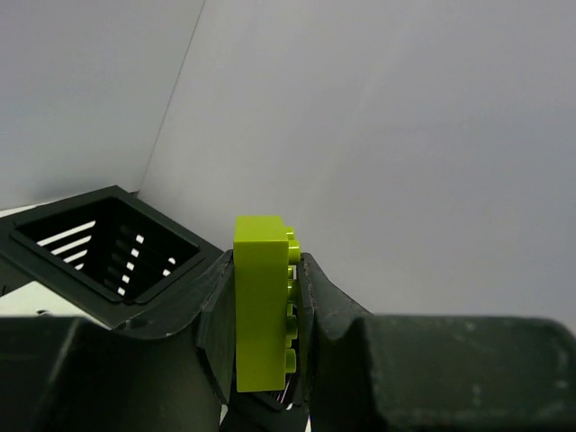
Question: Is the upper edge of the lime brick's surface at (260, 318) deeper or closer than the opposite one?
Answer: closer

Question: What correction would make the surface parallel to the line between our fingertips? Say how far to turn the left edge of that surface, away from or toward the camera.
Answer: turn it 4° away from the camera

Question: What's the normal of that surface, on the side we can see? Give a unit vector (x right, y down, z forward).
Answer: x=0.08, y=0.23, z=-0.97

